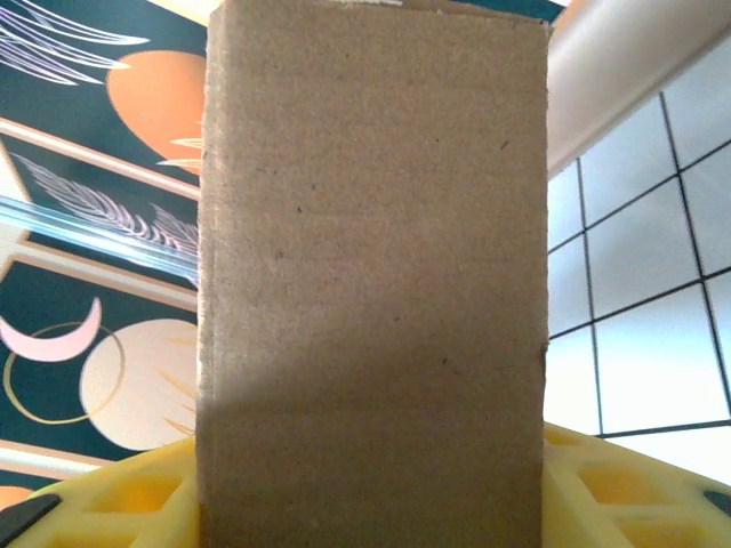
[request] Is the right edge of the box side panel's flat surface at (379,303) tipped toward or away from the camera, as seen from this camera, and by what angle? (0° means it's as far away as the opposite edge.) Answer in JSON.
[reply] {"direction": "away", "degrees": 6}
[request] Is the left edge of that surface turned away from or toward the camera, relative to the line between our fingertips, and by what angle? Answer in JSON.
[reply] {"direction": "toward", "degrees": 5}
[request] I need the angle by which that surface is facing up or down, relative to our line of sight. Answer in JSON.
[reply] {"direction": "down", "degrees": 3}
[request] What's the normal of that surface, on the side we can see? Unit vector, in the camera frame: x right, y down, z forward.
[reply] (0.07, 0.00, -1.00)
